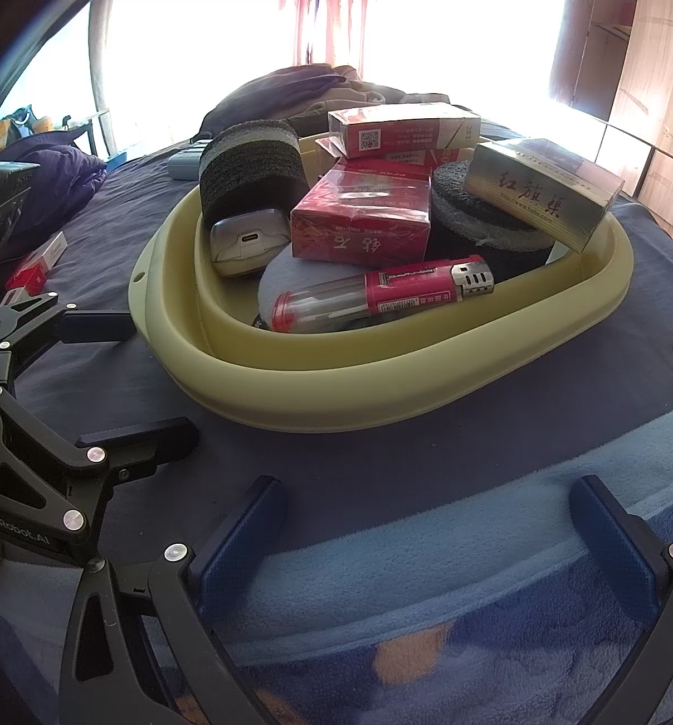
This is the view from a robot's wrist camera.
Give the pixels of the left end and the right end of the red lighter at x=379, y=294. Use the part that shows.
x=268, y=322 and x=492, y=273
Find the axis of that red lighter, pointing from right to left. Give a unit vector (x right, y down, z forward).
[-0.95, 0.21, 0.22]
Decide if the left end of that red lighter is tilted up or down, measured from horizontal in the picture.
Down
